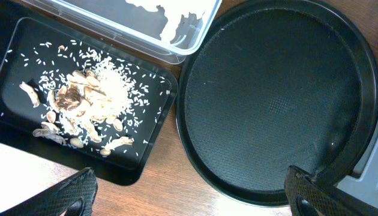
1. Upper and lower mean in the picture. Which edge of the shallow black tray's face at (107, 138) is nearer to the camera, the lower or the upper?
The upper edge.
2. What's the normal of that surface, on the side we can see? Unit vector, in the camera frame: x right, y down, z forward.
(0.09, 0.10, -0.99)
